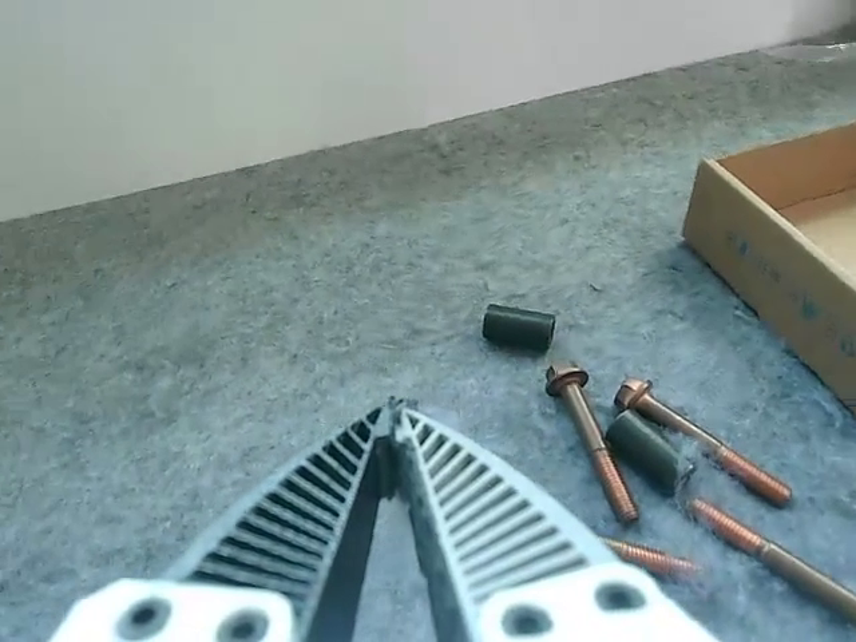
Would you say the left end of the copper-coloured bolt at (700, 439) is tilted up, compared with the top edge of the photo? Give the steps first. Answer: Ends: left (621, 385); right (789, 500)
Result: Yep
